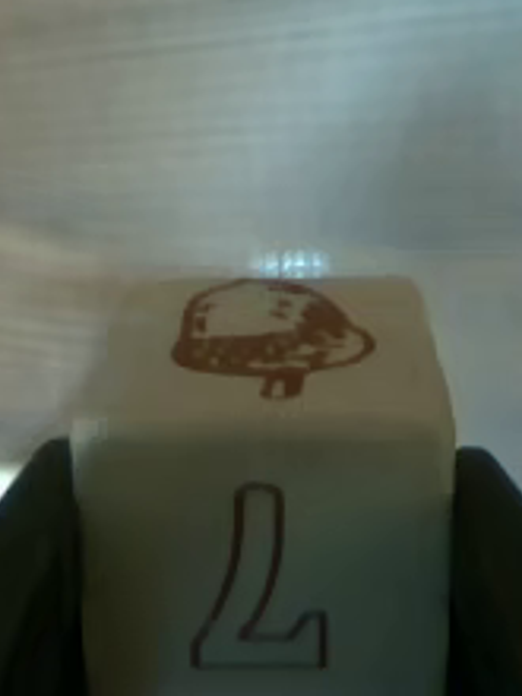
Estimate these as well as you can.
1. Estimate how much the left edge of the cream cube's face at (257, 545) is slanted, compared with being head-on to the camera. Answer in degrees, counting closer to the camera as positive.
-3
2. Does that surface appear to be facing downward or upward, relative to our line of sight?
Down.
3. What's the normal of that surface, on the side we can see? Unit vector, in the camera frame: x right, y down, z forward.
(-0.04, 0.29, -0.95)
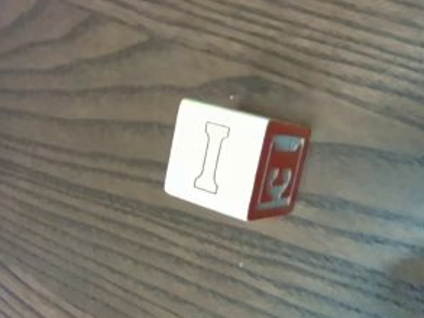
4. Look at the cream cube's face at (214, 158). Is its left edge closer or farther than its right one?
Farther.
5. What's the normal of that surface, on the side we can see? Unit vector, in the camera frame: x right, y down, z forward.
(-0.56, 0.05, -0.83)
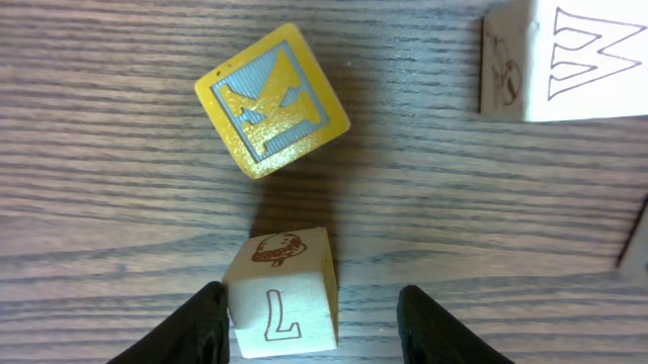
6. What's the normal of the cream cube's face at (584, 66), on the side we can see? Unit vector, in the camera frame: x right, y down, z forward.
(-0.07, 0.28, -0.96)
